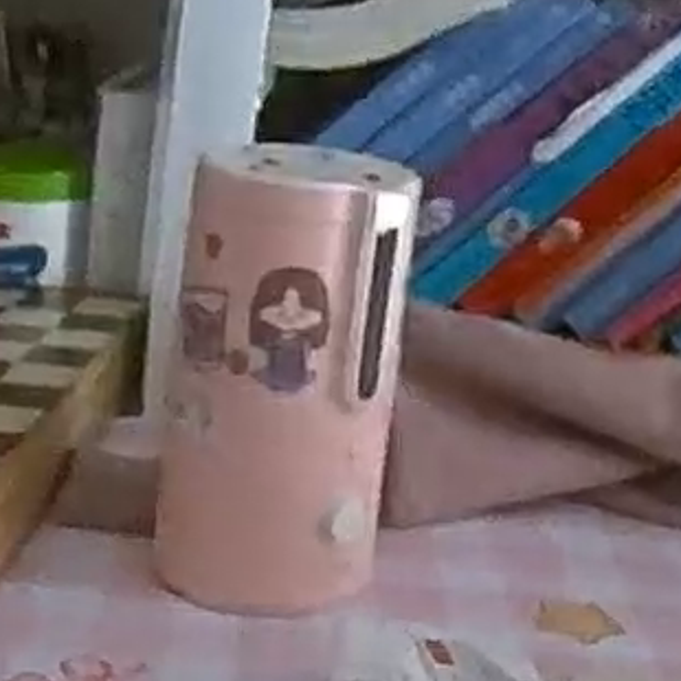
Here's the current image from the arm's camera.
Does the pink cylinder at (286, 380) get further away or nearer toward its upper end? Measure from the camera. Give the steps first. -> Ends: upper (314, 148); lower (264, 614)
Axis, lower to upper (right, down, forward): x=0.11, y=-0.96, z=-0.27
Result: Nearer
